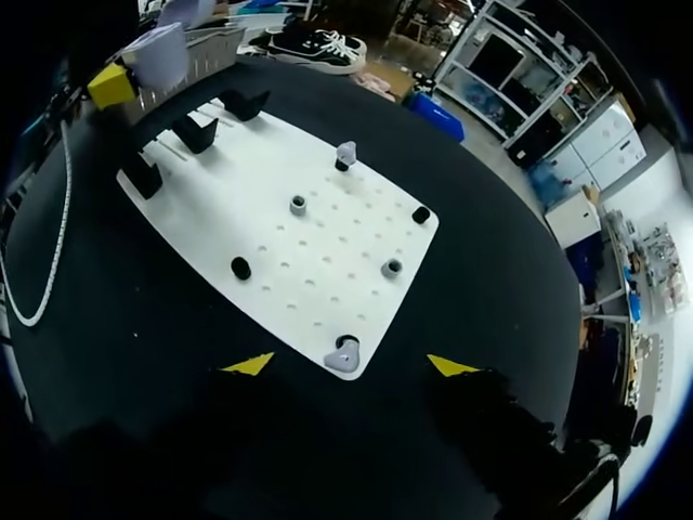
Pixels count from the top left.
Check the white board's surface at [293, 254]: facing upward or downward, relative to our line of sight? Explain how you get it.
Normal (right, down, forward): [0.24, -0.36, -0.90]
Result: Up
